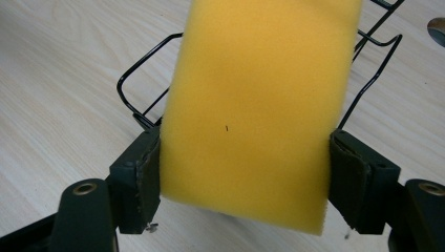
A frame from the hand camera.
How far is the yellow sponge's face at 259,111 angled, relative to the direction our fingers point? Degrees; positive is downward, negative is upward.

-18

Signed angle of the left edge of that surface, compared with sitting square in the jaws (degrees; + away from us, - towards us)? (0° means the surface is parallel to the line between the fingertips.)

2

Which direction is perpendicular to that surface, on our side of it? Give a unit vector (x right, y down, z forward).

x=-0.02, y=-0.01, z=-1.00

